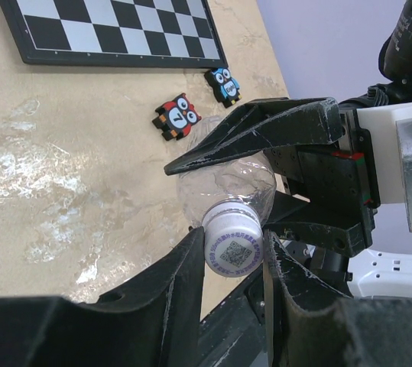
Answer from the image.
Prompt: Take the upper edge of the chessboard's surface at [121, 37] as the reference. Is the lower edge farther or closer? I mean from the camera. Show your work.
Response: Normal (right, down, forward): [0.64, -0.17, -0.75]
Result: Closer

